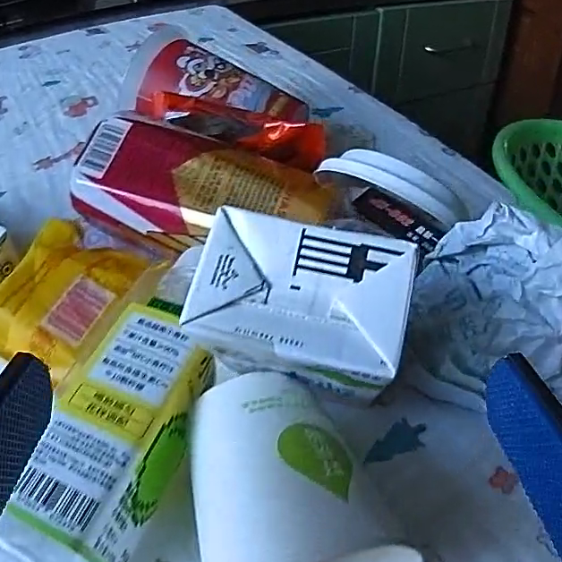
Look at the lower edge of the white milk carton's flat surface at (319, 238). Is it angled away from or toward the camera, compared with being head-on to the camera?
Toward
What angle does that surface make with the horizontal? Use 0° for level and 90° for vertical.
30°
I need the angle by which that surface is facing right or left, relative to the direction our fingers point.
10° left
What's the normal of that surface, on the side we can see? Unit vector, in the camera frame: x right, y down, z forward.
x=-0.10, y=-0.29, z=-0.95
